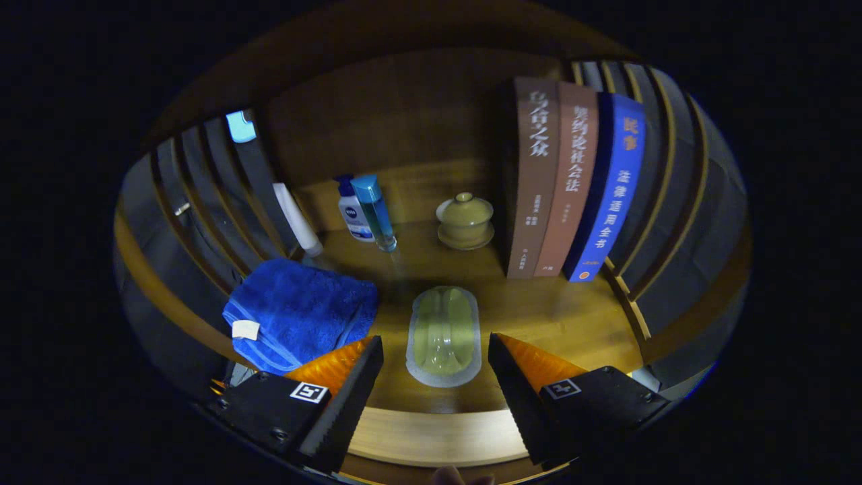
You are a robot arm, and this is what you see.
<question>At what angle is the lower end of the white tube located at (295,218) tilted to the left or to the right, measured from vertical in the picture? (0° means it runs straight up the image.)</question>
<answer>30 degrees to the right</answer>
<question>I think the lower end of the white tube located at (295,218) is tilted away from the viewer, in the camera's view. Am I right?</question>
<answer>Yes</answer>
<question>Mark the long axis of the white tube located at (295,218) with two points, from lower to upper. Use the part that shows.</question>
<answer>(318,254) and (276,182)</answer>
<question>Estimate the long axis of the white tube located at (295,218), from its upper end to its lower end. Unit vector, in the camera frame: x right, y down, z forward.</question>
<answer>[0.12, 0.74, 0.66]</answer>
